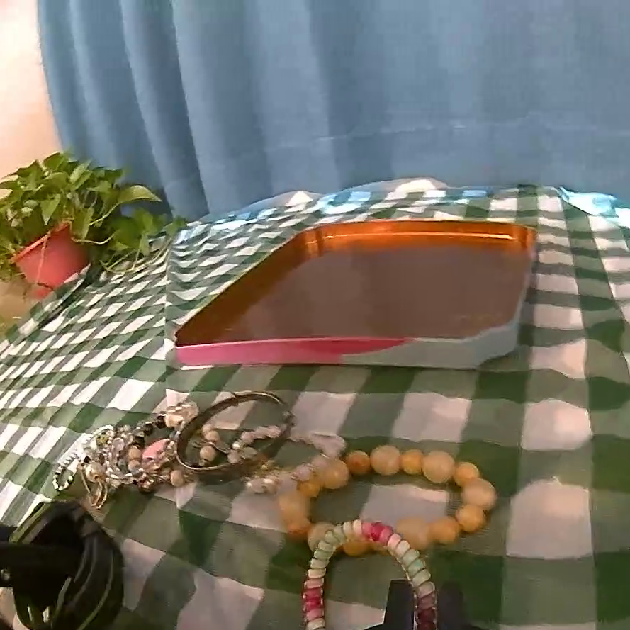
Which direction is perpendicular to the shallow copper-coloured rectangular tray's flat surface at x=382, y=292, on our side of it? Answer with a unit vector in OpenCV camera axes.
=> x=-0.24, y=-0.88, z=-0.41
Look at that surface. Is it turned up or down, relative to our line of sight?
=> up
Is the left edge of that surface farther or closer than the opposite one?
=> farther
